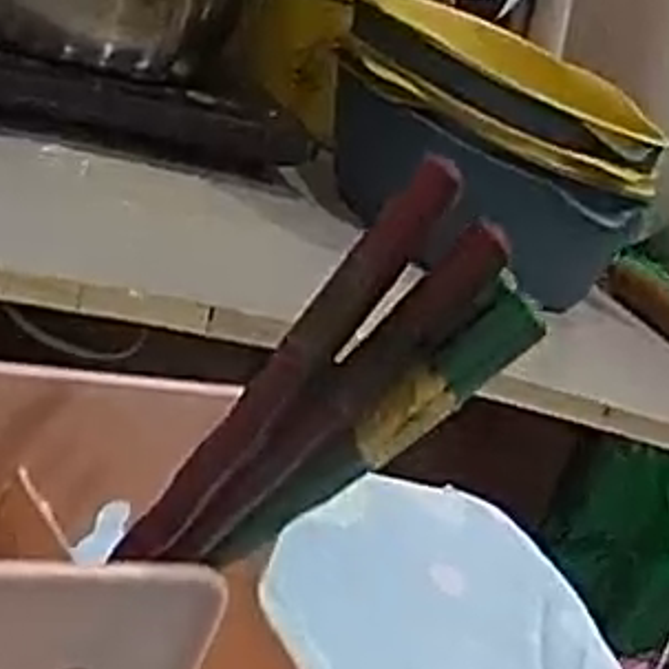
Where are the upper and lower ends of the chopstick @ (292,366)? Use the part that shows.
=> (450,165) and (123,563)
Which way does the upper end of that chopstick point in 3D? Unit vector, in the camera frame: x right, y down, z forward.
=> (0.65, -0.73, -0.18)
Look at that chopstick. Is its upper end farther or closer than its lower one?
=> closer
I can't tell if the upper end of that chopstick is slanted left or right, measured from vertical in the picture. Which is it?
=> right
